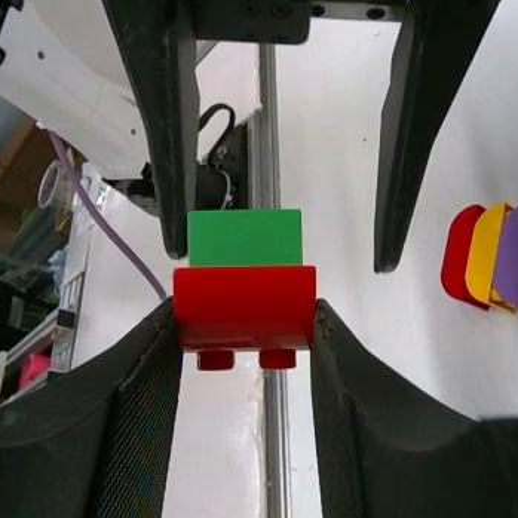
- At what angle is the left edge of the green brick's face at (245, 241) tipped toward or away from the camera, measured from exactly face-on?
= 1° toward the camera
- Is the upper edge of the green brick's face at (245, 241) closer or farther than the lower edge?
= farther
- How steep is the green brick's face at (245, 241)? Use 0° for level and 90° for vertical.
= 56°
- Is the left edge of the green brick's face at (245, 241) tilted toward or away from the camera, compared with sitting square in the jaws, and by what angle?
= 4° toward the camera
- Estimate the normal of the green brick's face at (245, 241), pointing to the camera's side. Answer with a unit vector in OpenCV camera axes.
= [0.04, -0.18, -0.98]
